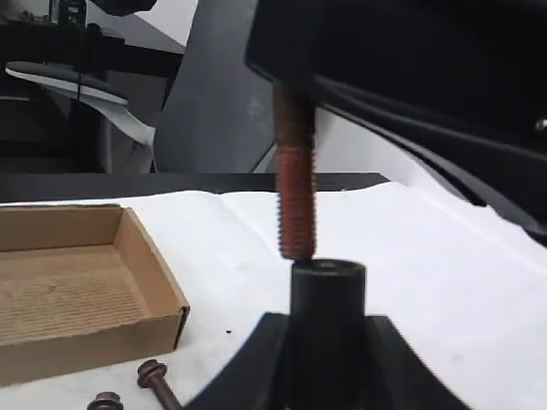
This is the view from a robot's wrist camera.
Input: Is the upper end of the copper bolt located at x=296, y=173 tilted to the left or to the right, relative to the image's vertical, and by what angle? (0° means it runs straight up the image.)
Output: 1° to the left.
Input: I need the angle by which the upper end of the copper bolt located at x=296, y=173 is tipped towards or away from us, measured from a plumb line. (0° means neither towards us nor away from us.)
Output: 18° away from us.
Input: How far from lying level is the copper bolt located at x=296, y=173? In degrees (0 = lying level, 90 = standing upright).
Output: 65°.
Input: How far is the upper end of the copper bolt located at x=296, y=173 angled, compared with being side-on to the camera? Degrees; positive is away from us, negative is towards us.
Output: -3
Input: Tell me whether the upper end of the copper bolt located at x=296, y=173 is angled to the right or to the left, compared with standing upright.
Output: To the left.
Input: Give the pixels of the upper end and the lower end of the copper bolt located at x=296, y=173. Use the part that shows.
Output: x=294, y=84 and x=298, y=259
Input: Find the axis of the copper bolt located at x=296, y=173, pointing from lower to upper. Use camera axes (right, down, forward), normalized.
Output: [-0.02, -0.99, -0.11]
